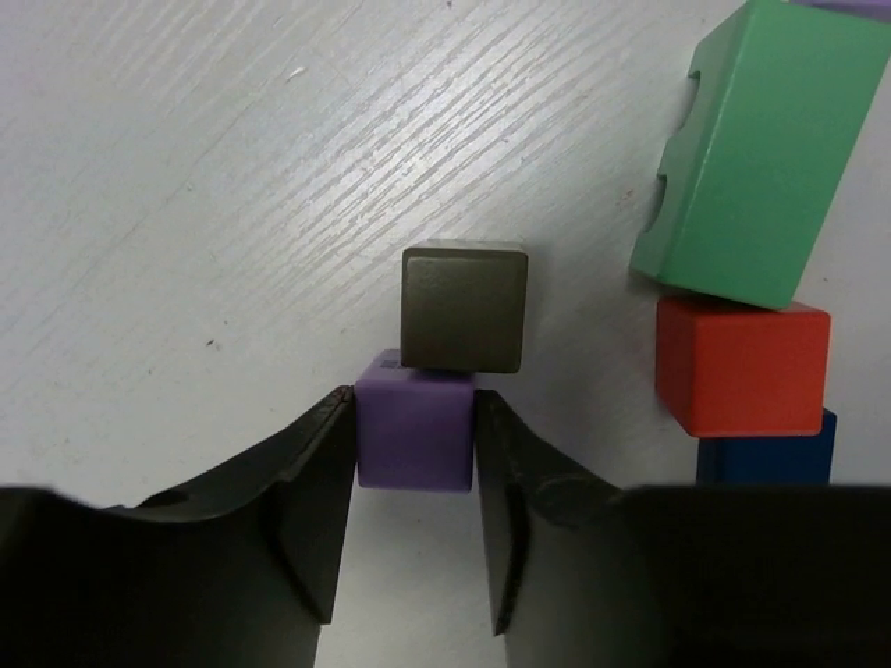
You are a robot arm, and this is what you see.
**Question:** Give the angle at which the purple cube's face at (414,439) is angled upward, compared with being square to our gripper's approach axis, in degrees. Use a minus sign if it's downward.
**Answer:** 36

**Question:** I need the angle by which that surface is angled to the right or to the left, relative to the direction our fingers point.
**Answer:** 5° to the left

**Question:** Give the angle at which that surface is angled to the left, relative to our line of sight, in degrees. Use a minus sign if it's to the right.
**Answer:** 7

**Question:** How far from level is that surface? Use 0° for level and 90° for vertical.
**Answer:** 2°

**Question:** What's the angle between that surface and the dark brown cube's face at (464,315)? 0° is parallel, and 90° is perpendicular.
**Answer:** 3°

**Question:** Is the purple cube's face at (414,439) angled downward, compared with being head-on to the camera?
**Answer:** Yes

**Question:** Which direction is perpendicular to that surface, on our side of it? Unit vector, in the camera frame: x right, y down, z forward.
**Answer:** x=-0.06, y=0.24, z=-0.97

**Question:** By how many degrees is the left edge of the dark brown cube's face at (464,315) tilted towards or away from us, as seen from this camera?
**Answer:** 4° away from us

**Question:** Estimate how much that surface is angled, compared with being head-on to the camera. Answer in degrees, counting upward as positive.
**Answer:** -10

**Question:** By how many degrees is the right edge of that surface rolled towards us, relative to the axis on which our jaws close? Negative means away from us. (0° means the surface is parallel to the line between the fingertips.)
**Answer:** 6

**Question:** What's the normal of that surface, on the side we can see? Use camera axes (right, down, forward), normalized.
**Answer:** x=-0.10, y=0.21, z=-0.97

